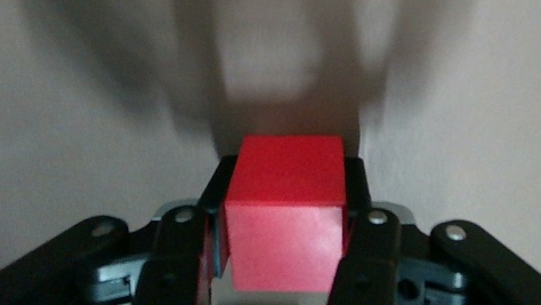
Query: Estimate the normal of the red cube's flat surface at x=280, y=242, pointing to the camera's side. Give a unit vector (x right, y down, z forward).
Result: x=-0.11, y=0.55, z=-0.83
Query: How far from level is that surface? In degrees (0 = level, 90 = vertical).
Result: 6°
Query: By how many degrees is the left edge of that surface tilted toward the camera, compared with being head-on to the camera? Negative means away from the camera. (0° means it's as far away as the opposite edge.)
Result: -6
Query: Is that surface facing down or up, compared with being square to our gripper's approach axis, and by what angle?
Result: down by 14°
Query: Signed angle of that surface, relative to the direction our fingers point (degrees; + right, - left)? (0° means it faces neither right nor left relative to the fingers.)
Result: -1
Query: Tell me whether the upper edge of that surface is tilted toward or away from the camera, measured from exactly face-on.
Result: toward
